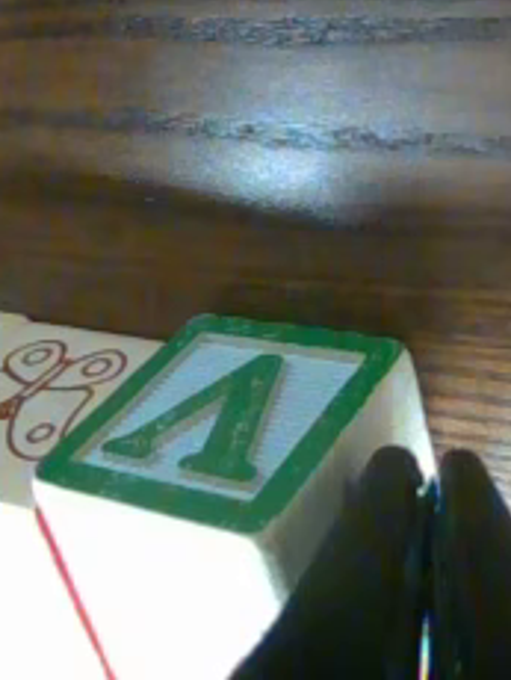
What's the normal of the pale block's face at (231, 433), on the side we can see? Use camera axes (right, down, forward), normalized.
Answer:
x=-0.22, y=-0.81, z=-0.54
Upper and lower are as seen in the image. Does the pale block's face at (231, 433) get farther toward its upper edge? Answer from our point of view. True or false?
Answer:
True.
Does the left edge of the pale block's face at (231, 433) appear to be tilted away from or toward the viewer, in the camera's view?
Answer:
Away.
